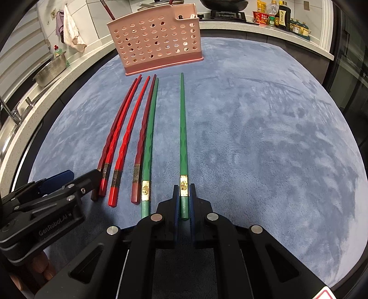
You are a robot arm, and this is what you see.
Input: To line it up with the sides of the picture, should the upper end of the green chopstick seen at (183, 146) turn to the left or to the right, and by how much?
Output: Turn it 1° right
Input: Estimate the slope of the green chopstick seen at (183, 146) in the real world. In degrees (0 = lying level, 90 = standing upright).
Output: 1°
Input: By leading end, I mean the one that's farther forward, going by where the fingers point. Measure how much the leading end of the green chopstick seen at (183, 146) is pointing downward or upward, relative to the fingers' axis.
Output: 43° up
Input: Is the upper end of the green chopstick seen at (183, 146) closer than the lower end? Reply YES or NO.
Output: NO
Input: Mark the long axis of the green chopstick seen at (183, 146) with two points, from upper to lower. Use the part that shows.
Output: (182, 72) and (184, 220)
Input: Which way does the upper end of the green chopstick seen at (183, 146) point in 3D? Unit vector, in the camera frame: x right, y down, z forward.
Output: x=-0.02, y=-0.83, z=0.56
